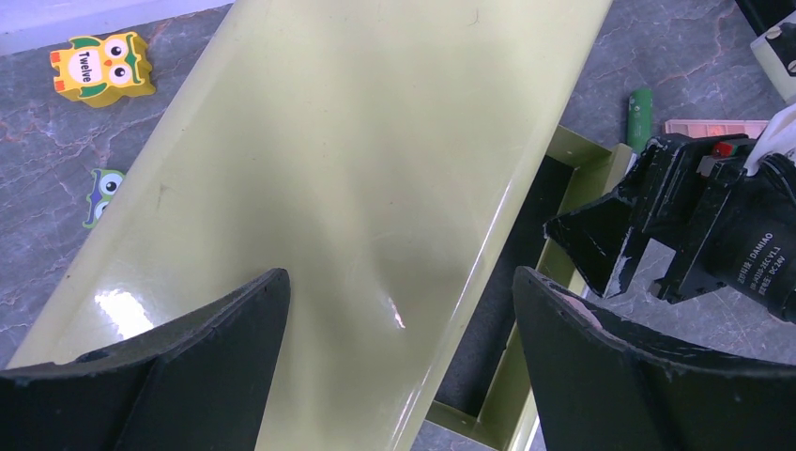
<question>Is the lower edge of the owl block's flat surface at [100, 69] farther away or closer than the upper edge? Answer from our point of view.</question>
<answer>Closer.</answer>
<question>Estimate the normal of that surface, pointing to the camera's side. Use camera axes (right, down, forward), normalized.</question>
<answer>(0.09, -0.11, -0.99)</answer>
